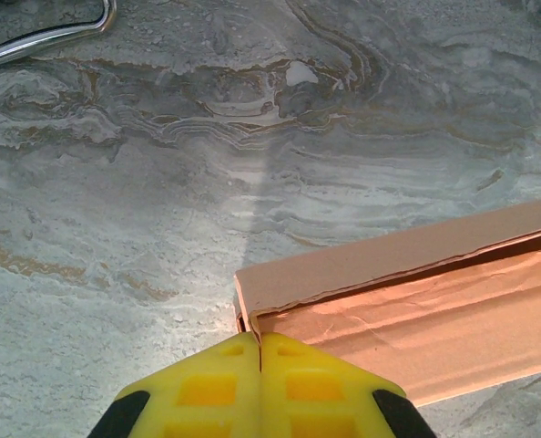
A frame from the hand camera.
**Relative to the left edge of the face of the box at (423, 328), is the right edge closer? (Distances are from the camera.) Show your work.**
Normal (right, down, forward): [0.14, -0.19, -0.97]
Result: no

